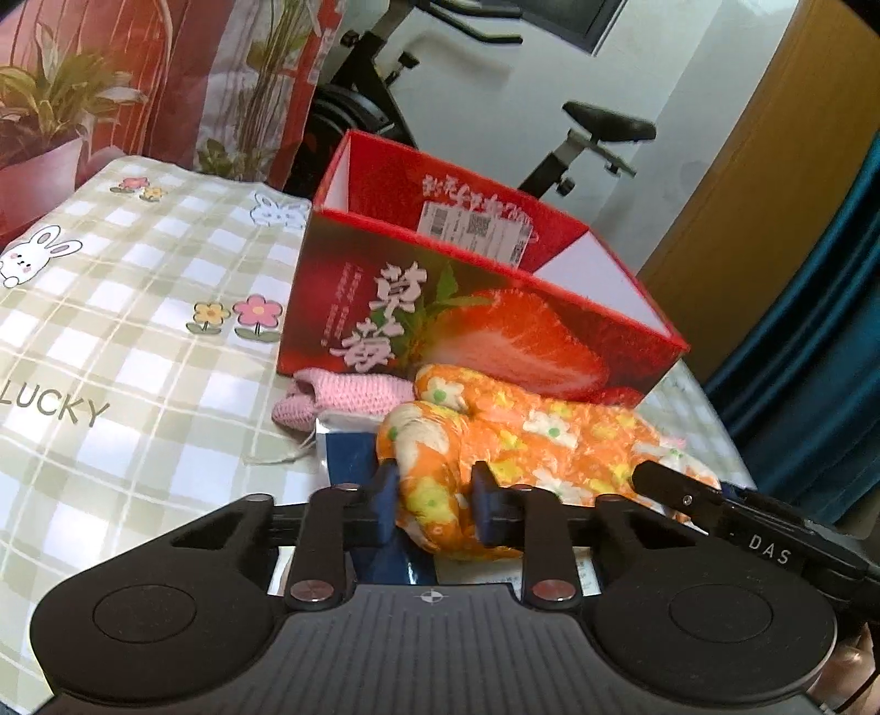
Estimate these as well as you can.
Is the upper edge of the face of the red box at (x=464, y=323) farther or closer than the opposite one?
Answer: closer
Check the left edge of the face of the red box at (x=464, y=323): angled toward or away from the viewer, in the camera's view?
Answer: toward
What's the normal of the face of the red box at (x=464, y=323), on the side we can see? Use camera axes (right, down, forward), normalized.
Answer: x=0.10, y=0.66, z=-0.74
